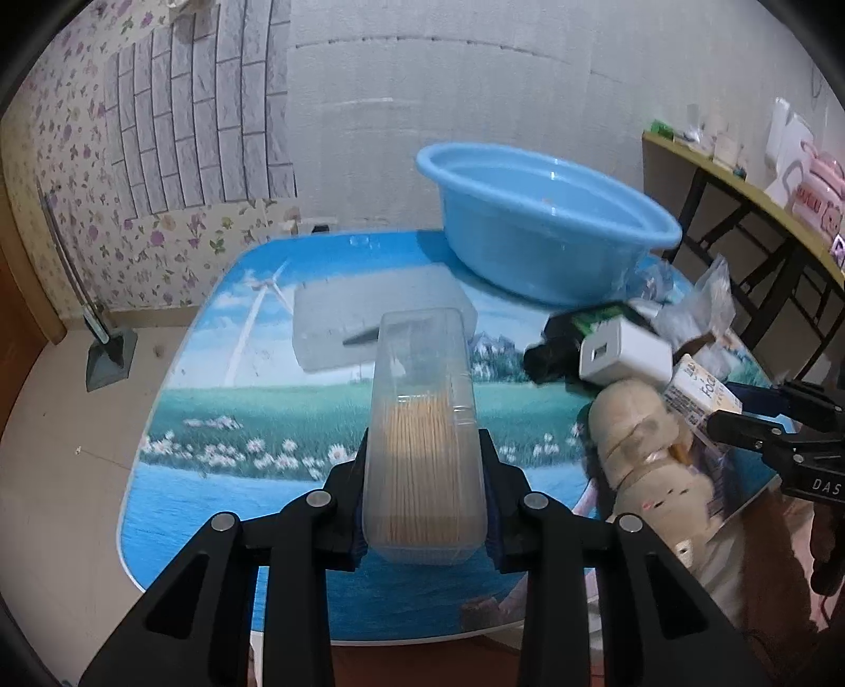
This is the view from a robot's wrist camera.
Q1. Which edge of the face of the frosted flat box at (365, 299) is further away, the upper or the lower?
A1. upper

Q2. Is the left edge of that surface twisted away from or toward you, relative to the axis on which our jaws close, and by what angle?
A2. 3° toward

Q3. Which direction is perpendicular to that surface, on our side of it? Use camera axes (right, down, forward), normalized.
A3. x=0.07, y=-0.70, z=-0.71

